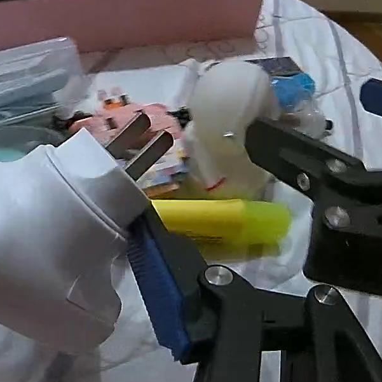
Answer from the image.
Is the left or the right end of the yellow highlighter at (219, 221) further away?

Right

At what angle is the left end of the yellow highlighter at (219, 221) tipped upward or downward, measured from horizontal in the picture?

5 degrees up

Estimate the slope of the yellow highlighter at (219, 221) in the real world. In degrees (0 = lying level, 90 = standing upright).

5 degrees

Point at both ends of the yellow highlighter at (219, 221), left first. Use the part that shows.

(149, 213) and (289, 226)

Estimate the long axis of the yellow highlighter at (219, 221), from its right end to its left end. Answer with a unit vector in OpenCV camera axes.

x=-0.93, y=-0.13, z=-0.34

